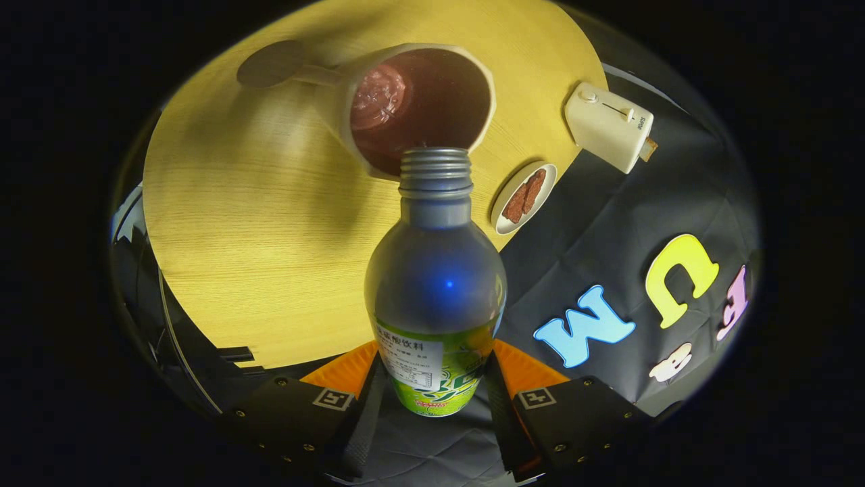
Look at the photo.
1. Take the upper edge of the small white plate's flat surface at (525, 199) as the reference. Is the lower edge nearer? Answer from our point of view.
no
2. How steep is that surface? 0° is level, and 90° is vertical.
2 deg
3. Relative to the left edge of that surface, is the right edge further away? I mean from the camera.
yes
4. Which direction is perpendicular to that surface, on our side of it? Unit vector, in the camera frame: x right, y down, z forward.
[0.56, 0.63, -0.54]
